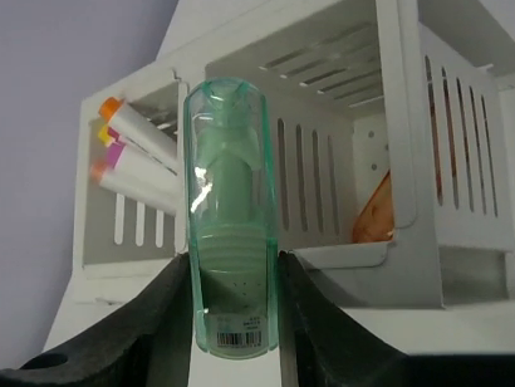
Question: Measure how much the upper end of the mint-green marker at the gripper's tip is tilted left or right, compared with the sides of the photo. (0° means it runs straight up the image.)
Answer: Left by 6 degrees

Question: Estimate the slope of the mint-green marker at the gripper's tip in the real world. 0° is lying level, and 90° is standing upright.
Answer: 17 degrees

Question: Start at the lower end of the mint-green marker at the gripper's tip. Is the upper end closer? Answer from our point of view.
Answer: Yes

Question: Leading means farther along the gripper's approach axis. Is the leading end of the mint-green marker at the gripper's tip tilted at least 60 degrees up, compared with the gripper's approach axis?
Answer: No

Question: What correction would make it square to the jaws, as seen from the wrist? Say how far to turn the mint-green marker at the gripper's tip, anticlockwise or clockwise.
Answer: Turn it clockwise by 7 degrees

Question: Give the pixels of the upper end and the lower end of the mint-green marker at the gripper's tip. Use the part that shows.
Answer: column 218, row 78 and column 248, row 358

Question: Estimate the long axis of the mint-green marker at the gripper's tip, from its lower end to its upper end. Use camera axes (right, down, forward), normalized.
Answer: [-0.10, -0.99, -0.10]

